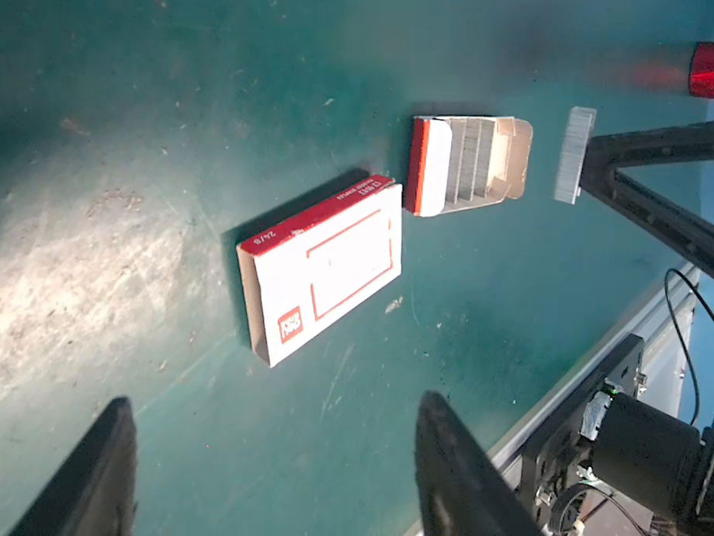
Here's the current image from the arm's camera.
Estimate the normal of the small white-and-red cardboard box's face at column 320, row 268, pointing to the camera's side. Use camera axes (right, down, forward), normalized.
(0.72, 0.30, -0.63)

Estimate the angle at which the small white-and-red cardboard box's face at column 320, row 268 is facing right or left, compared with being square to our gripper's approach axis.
38 degrees right

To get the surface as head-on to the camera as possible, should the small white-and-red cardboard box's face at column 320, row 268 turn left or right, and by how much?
turn it 45 degrees left

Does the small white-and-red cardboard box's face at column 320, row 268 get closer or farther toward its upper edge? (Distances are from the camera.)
closer

